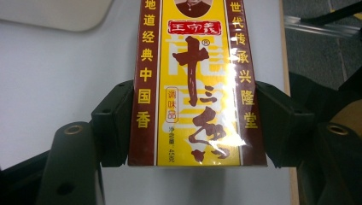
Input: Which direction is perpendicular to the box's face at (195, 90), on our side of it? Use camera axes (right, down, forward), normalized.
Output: [0.04, -0.33, -0.94]
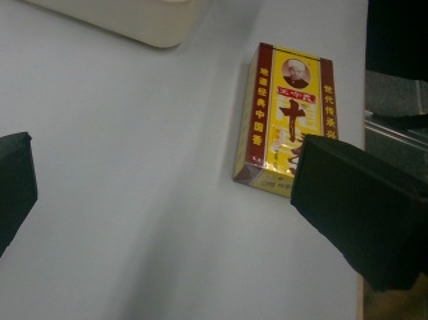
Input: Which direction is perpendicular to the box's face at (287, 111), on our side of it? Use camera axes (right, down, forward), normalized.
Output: [0.27, -0.52, -0.81]
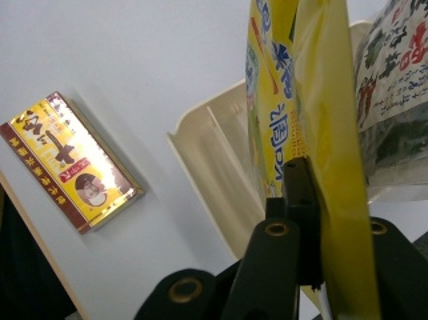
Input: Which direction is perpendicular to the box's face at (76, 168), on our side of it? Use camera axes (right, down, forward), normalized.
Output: [-0.06, -0.13, -0.99]
